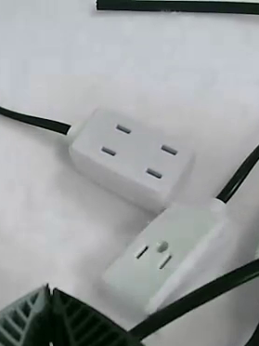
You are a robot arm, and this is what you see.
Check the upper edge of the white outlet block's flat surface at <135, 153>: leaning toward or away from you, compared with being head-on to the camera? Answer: Away from me.
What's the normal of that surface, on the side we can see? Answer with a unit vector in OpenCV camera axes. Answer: [-0.01, -0.43, -0.90]
